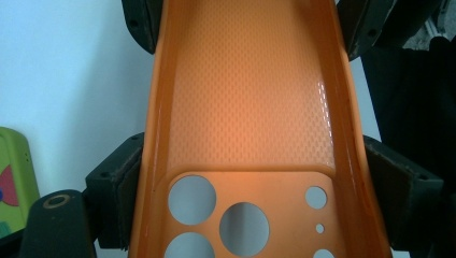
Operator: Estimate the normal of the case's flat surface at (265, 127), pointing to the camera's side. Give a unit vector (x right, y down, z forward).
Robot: [0.02, -0.35, -0.94]
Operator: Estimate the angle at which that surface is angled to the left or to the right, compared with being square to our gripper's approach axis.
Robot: to the right by 1°
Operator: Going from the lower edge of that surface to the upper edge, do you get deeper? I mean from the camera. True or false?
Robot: true
